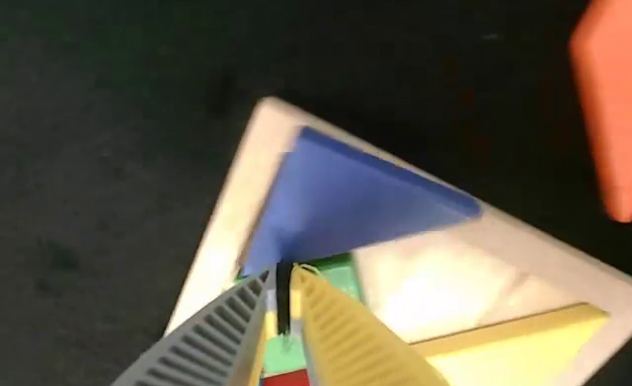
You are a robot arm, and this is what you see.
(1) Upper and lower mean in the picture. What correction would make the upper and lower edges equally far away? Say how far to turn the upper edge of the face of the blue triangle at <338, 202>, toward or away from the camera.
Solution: Turn it 30 degrees away from the camera.
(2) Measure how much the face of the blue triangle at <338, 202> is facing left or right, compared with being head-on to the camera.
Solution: 5 degrees left.
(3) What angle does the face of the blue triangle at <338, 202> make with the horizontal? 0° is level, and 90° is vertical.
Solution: 9 degrees.
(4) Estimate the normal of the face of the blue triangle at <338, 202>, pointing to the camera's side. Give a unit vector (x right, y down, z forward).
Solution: x=-0.12, y=0.48, z=-0.87
